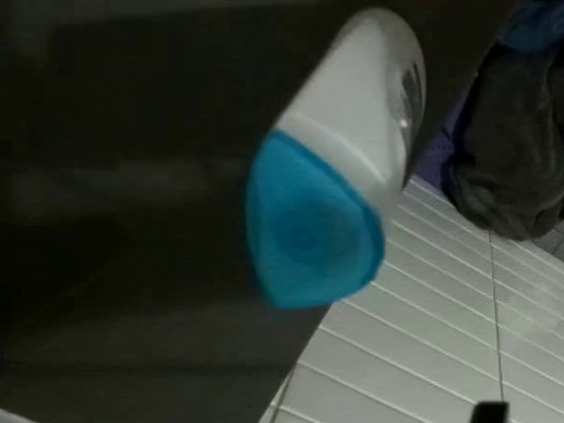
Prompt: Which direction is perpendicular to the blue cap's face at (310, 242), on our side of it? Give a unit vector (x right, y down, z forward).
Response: [-0.39, 0.25, -0.89]

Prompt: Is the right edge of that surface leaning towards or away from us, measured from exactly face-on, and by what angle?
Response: Towards by 22 degrees.

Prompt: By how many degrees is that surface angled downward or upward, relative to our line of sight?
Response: Down by 18 degrees.

